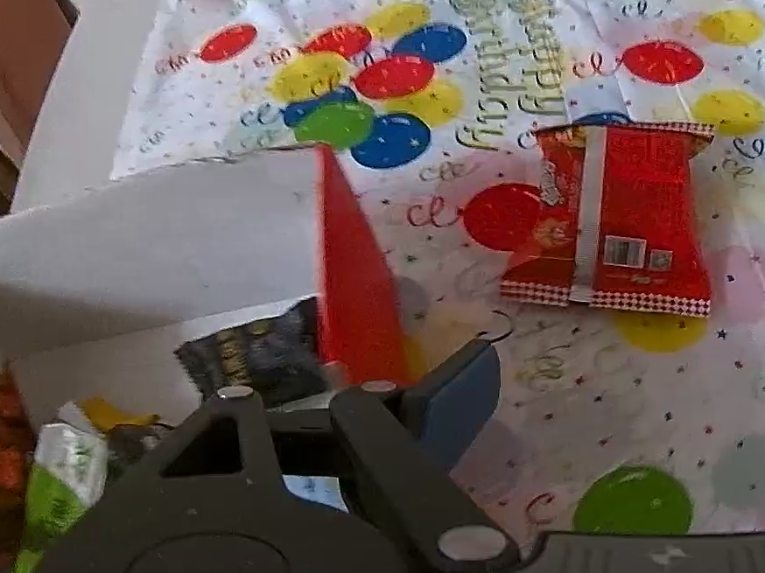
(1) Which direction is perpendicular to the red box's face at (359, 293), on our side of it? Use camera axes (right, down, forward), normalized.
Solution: [0.95, -0.21, -0.22]
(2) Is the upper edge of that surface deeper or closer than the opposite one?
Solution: Deeper
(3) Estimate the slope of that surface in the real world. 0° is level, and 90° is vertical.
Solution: 88°
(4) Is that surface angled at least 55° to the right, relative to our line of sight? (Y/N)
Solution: Y
